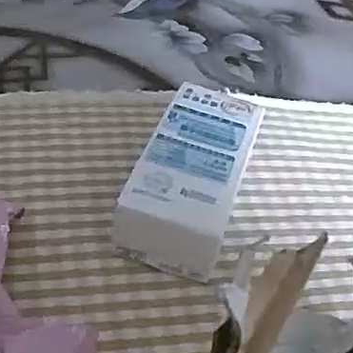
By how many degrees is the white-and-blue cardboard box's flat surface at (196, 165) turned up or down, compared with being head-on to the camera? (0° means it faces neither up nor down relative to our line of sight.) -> Up by 48°.
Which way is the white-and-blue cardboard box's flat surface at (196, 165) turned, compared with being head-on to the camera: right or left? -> Right.
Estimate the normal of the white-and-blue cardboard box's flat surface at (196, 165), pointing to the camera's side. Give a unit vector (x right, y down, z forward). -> x=0.16, y=-0.72, z=-0.67
